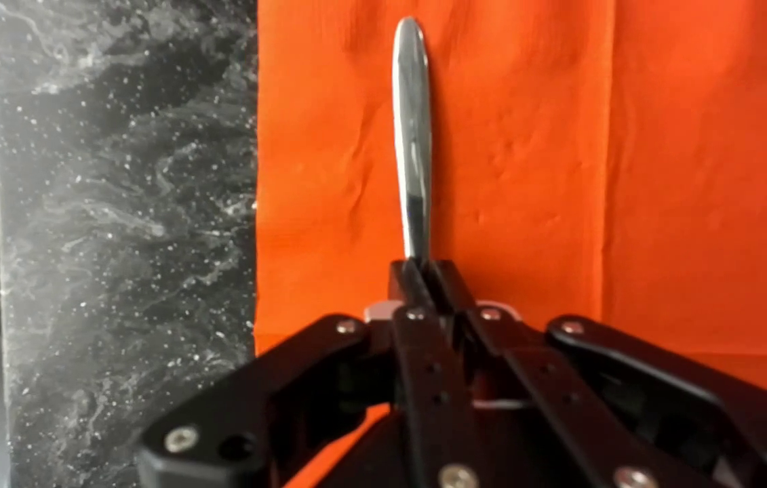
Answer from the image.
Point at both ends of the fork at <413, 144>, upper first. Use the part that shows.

<408, 17> and <418, 261>

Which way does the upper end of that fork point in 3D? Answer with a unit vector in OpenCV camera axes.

(-0.04, -1.00, -0.03)

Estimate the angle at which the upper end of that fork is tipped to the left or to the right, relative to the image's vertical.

2° left

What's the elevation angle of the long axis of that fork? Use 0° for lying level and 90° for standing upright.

3°

